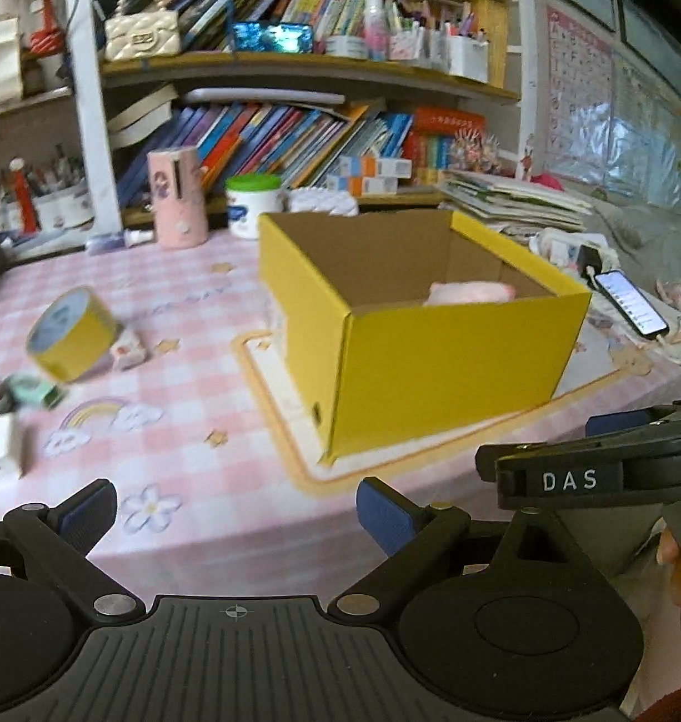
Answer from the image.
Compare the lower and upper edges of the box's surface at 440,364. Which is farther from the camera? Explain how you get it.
Normal (right, down, forward): (0.35, 0.58, -0.74)
Result: Lower.
